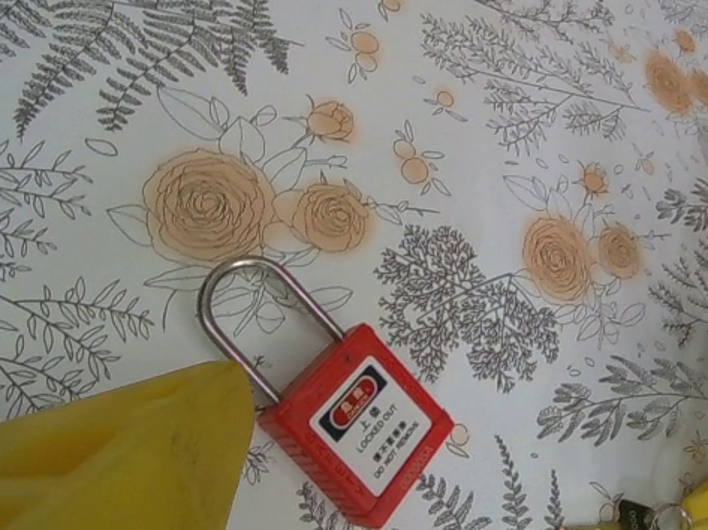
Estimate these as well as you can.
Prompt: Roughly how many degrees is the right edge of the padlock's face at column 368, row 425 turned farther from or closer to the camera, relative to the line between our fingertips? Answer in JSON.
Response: {"direction": "farther", "degrees": 34}

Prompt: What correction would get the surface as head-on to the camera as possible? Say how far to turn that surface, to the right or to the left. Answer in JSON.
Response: {"turn": "left", "degrees": 23}

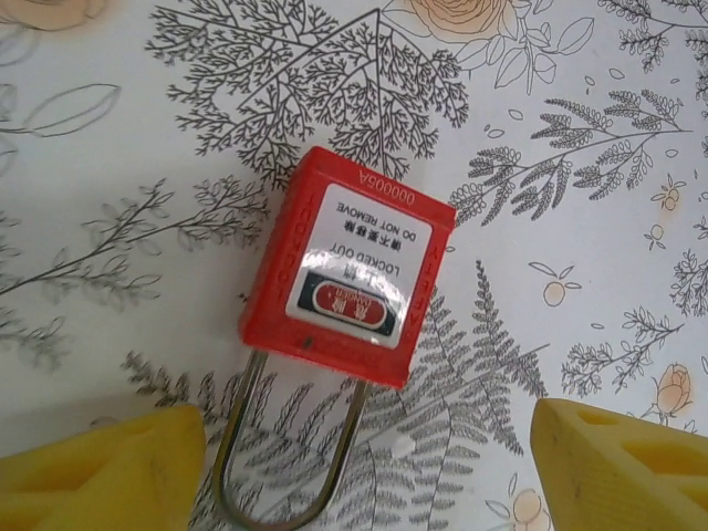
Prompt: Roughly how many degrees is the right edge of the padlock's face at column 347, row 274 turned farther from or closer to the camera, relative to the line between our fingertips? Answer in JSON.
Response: {"direction": "farther", "degrees": 21}

